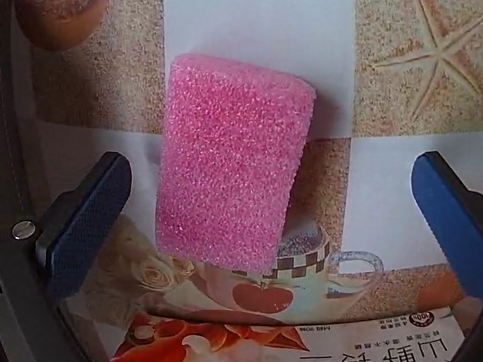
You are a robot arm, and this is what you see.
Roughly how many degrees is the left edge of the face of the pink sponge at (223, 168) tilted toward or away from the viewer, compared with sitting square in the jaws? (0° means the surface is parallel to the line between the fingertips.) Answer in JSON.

{"direction": "away", "degrees": 3}

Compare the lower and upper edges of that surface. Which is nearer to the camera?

the upper edge

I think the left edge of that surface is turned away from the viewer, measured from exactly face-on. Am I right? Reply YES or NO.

YES

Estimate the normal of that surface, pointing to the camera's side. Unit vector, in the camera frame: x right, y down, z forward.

(-0.12, 0.41, -0.91)

